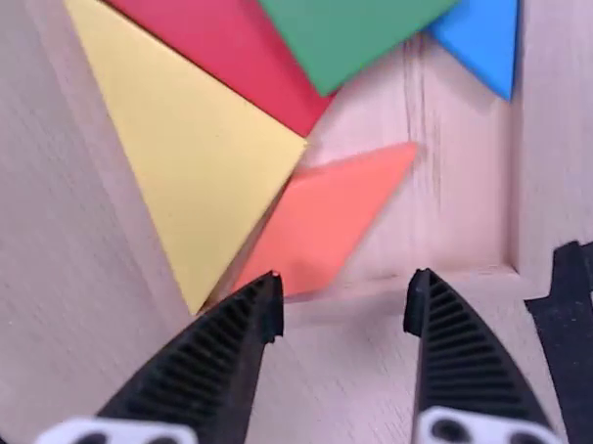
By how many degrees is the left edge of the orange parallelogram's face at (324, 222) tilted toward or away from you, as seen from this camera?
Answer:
0°.
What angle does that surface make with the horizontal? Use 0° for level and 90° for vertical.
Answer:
2°.
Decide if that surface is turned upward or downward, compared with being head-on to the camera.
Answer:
Down.
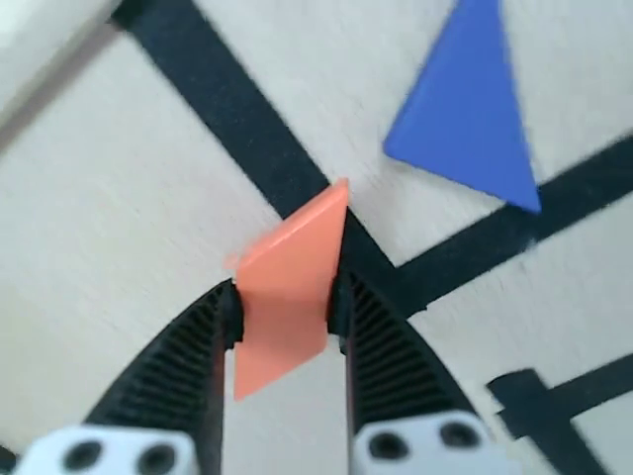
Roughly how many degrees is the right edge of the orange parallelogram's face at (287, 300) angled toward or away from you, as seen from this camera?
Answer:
Away by 4°.
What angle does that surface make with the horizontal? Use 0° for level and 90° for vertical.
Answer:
7°.
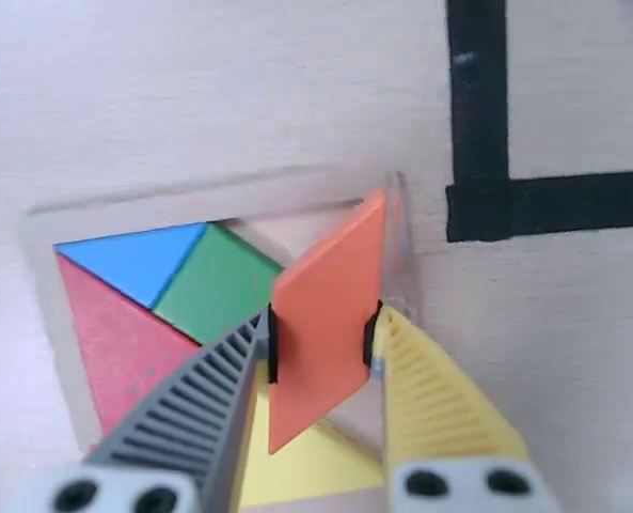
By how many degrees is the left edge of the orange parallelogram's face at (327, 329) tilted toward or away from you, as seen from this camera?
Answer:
Toward by 5°.
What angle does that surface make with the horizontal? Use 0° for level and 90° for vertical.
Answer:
10°.
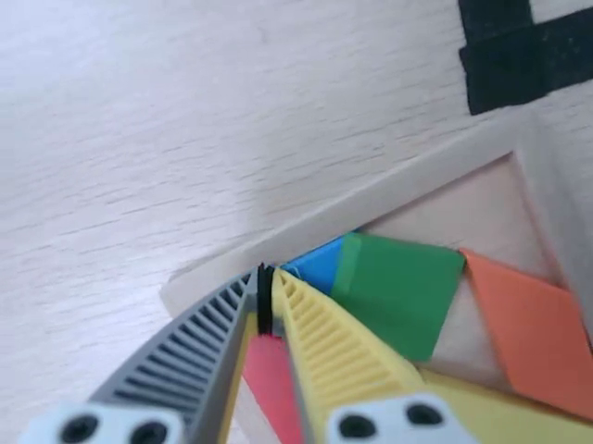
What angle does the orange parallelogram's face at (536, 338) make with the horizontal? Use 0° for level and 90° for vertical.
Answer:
1°.
